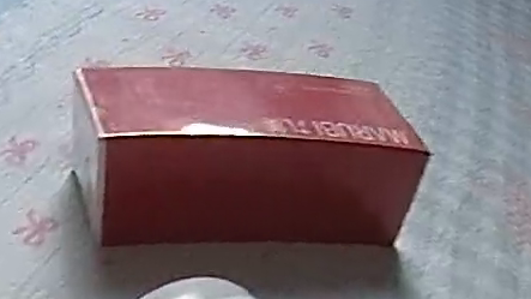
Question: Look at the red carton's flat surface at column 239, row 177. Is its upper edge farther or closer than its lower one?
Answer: closer

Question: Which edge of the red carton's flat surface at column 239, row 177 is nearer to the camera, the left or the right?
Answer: left

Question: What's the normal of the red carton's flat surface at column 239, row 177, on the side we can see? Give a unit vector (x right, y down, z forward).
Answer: (0.32, 0.53, -0.78)

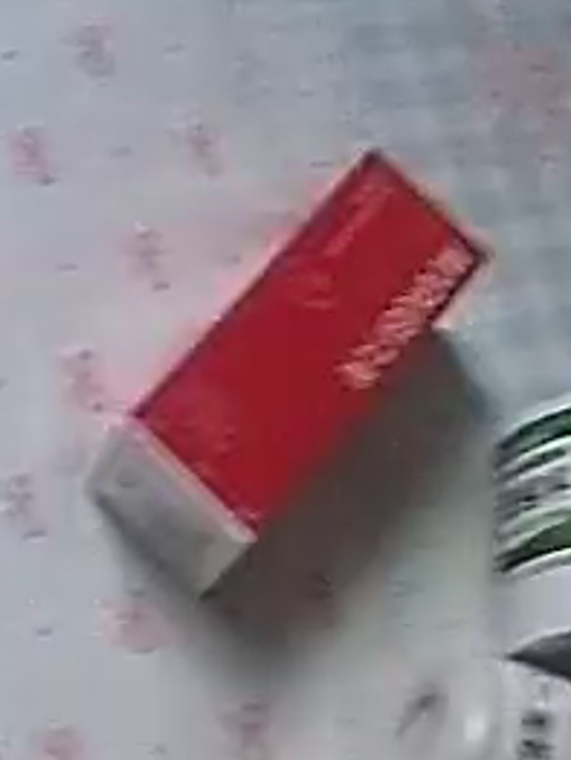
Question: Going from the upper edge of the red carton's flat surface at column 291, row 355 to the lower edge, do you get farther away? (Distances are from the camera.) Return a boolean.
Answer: false

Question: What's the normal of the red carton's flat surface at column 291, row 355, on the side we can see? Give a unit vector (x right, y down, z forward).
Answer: (0.31, -0.38, -0.87)

